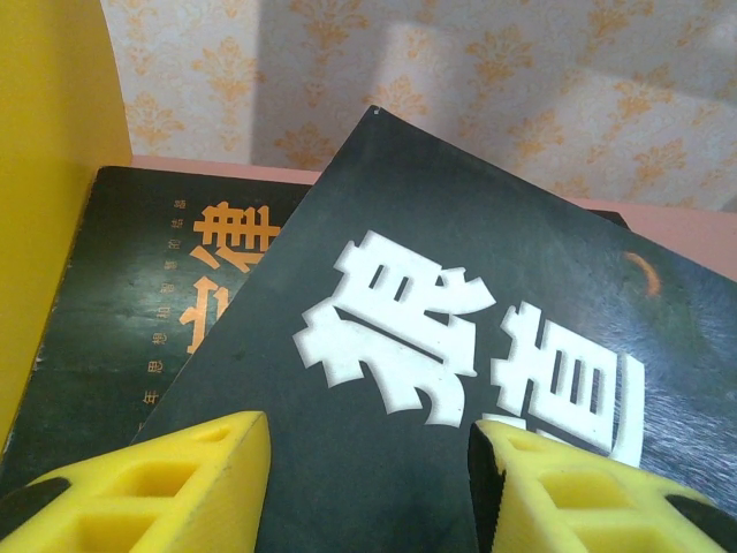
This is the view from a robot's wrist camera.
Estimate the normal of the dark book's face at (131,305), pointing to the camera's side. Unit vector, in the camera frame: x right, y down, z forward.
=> (0.21, -0.57, -0.80)
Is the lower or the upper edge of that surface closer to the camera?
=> Lower
